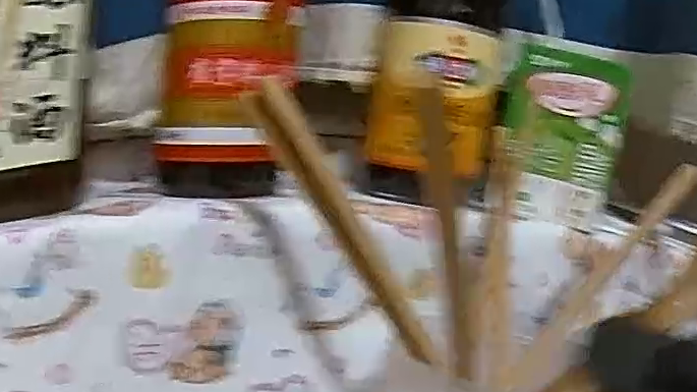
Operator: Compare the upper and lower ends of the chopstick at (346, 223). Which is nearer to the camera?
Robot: Upper
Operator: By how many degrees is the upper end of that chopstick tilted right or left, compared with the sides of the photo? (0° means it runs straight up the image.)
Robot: Left by 32°
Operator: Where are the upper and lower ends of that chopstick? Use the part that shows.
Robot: (255, 85) and (432, 366)
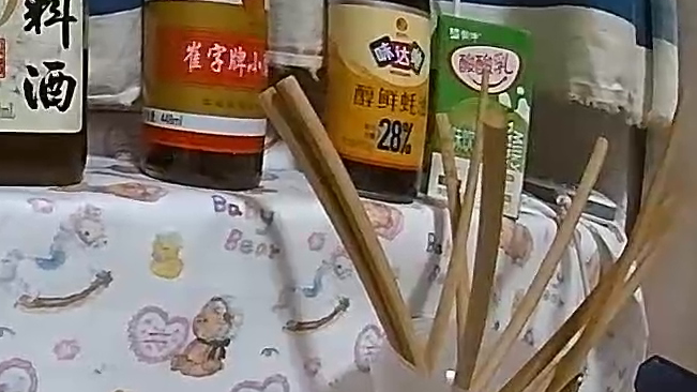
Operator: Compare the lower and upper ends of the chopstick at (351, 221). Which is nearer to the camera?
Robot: Upper
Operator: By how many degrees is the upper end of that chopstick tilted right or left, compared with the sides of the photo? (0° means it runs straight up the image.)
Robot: Left by 26°
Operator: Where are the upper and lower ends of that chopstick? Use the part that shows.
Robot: (274, 85) and (413, 365)
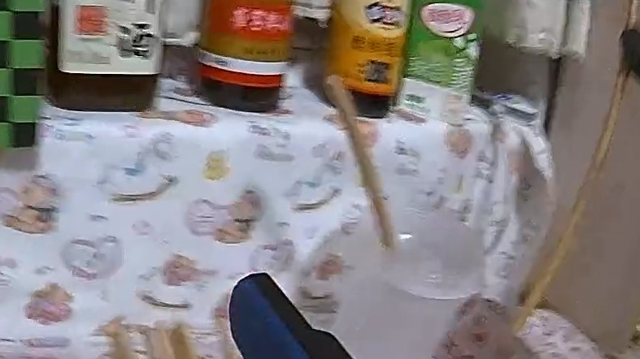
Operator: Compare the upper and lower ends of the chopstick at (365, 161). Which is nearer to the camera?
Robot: Upper
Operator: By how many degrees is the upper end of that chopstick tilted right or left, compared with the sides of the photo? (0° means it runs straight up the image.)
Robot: Left by 19°
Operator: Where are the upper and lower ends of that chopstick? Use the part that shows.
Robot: (331, 75) and (391, 250)
